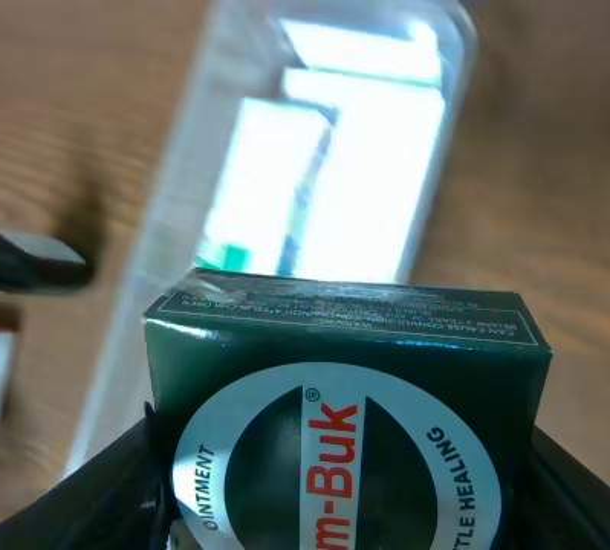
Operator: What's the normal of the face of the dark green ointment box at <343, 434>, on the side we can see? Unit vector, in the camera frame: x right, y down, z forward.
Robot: x=-0.17, y=0.27, z=-0.95
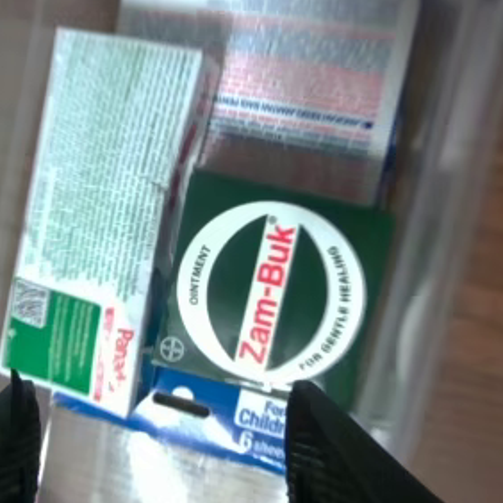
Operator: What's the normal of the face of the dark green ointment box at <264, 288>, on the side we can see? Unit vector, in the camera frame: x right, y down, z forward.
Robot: x=-0.09, y=0.14, z=-0.99
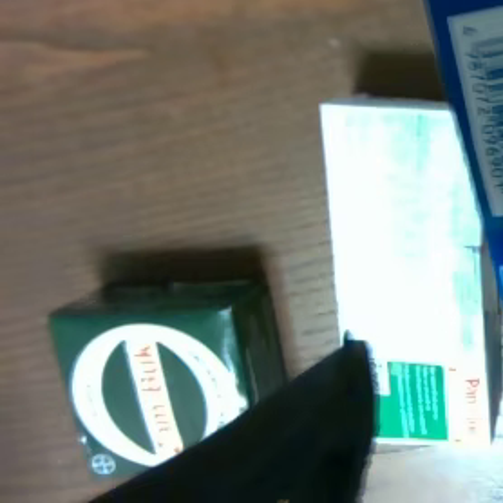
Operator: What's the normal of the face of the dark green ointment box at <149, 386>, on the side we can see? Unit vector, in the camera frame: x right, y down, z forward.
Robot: x=-0.45, y=0.35, z=-0.82
